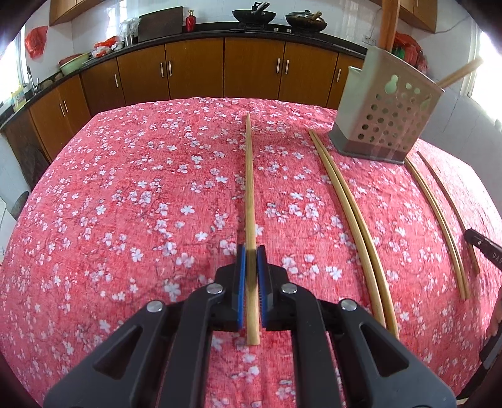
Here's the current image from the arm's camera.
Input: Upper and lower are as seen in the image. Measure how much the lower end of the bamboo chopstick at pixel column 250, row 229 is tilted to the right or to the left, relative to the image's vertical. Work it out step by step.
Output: Ends: lower column 252, row 345; upper column 248, row 113
Result: To the right by 1°.
